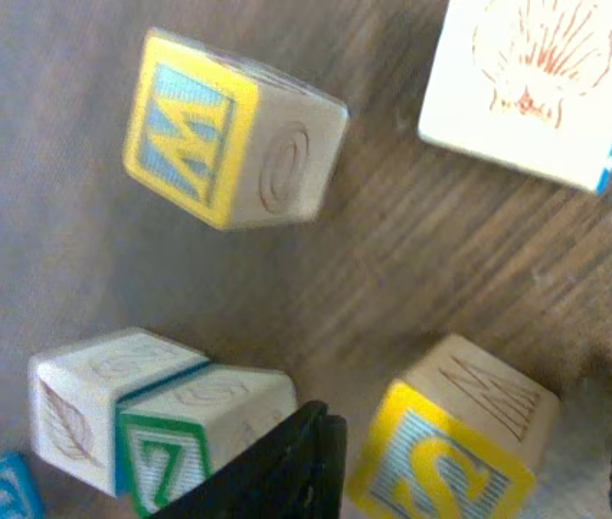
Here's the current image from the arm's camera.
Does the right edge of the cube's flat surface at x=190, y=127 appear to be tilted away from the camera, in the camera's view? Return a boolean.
false
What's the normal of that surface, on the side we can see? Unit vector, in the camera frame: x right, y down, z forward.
x=-0.59, y=0.10, z=-0.80
